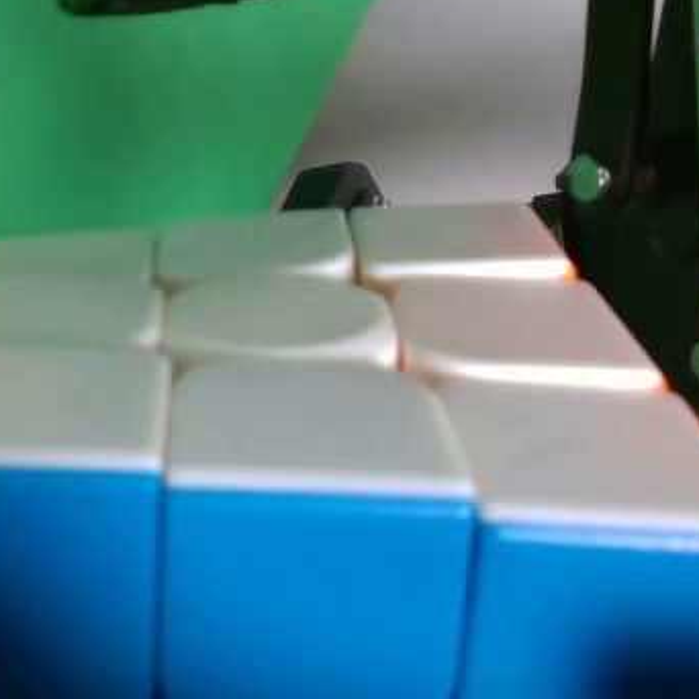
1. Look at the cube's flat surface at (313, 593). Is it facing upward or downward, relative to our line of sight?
Down
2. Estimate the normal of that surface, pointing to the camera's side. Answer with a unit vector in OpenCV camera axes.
x=0.01, y=0.42, z=-0.91
